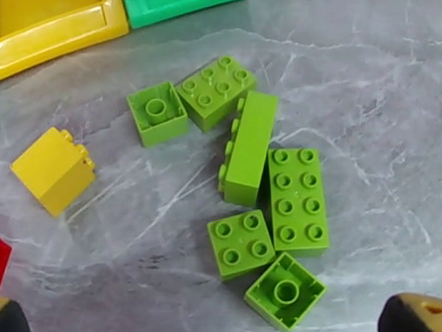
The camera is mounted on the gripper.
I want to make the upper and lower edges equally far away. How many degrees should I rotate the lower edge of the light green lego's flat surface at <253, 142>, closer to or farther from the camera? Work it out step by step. Normal (right, down, forward): [0.01, -0.45, -0.89]
Result: turn it farther from the camera by 30 degrees
